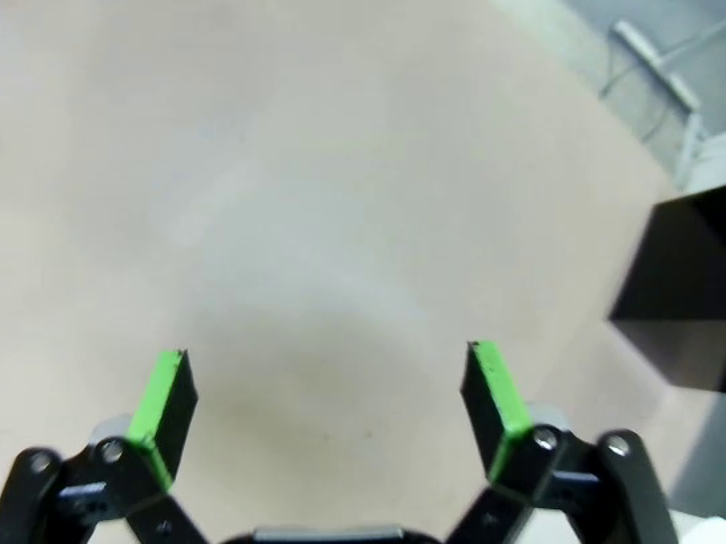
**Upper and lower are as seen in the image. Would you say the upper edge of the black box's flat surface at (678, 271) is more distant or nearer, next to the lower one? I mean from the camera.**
more distant

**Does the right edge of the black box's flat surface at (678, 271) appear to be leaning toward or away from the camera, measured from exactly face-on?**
toward

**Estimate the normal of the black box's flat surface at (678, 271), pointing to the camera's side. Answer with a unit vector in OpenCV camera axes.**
x=-0.80, y=-0.58, z=-0.17

